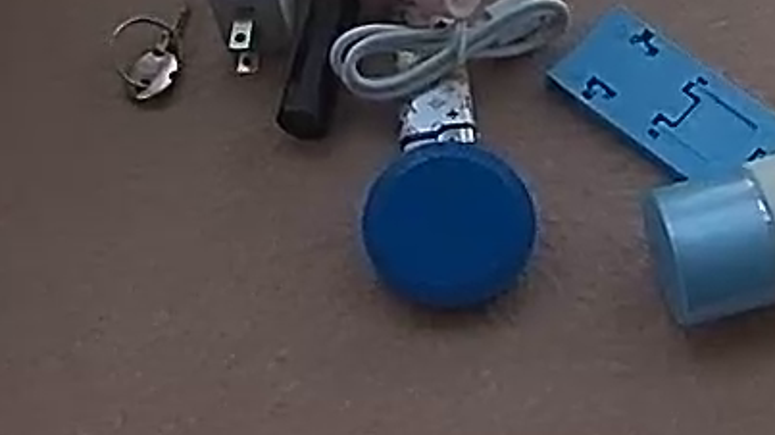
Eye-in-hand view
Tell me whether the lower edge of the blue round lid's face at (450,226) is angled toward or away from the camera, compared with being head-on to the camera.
Toward the camera.

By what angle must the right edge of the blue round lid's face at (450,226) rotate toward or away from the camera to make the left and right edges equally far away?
Turn it 1 degree away from the camera.

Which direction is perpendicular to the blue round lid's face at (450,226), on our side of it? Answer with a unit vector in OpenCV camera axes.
(-0.06, -0.20, -0.98)

